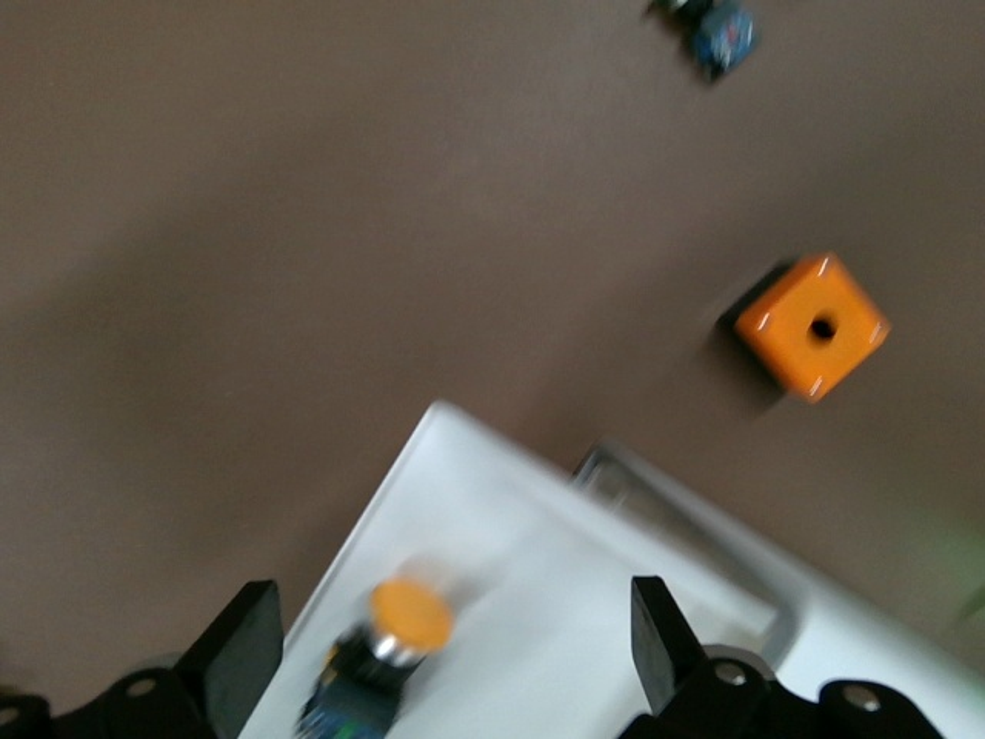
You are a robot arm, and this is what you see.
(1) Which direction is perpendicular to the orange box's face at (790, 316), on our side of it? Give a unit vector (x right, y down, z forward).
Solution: [0.08, 0.13, -0.99]
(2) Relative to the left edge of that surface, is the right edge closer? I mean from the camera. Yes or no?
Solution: No.
